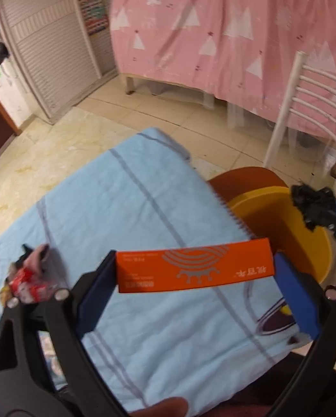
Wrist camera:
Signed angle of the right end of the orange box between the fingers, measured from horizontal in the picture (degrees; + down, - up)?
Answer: -7
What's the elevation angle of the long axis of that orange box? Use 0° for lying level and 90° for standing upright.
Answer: 6°
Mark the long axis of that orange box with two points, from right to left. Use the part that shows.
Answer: [272, 255] and [116, 273]
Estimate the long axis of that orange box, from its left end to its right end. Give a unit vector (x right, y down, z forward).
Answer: (1.00, -0.08, -0.02)
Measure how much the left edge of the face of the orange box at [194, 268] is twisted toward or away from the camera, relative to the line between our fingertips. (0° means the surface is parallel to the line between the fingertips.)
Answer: 4° toward
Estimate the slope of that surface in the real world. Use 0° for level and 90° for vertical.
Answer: 7°
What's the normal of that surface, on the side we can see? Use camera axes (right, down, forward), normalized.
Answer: (-0.05, -0.39, -0.92)
